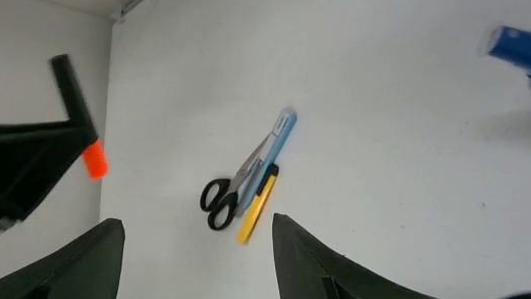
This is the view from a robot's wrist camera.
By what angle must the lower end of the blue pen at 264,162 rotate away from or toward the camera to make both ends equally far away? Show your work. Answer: Ends: lower 237,216; upper 291,108
Axis, upper to lower (right, down, forward): [-0.42, 0.85, 0.32]
Result: Turn it 21° toward the camera
